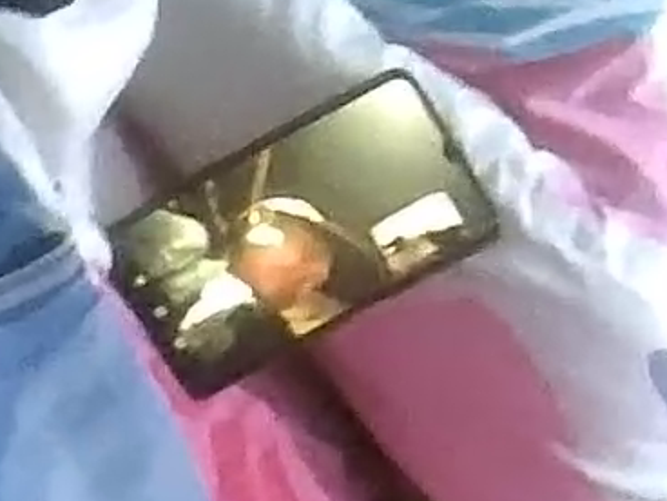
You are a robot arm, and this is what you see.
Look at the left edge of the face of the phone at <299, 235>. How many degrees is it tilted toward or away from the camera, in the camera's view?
13° toward
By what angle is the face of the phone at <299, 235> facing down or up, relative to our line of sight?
0°
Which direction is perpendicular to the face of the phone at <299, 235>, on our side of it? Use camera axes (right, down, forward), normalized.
[0.24, 0.01, -0.97]
